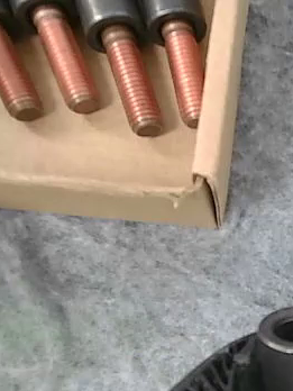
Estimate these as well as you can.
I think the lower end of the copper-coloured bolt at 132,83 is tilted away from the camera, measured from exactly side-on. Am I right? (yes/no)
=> No.
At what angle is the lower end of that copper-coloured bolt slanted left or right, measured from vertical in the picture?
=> Right by 18 deg.
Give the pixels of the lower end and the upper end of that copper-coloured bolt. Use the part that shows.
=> 150,137 and 113,24
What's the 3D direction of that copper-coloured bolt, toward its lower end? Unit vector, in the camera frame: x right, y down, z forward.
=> (0.26, 0.91, -0.32)
